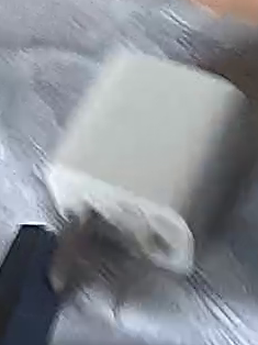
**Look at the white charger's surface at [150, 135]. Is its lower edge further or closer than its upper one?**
closer

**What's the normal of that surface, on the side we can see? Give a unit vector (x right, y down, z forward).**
(-0.10, -0.45, -0.89)

